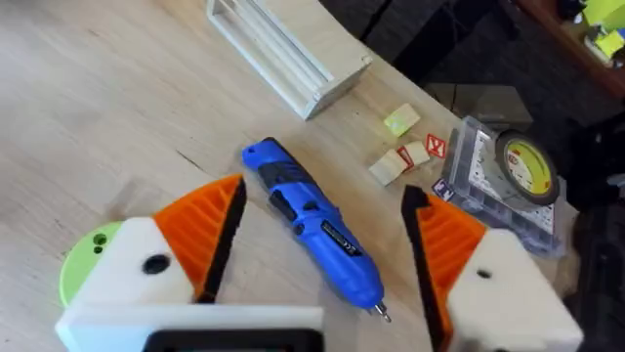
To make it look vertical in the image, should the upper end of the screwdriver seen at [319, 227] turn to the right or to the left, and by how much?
Turn it right by 37°.
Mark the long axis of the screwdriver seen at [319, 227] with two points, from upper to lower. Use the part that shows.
[254, 140] and [388, 320]
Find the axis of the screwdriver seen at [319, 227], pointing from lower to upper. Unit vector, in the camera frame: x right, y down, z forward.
x=-0.60, y=-0.79, z=0.16
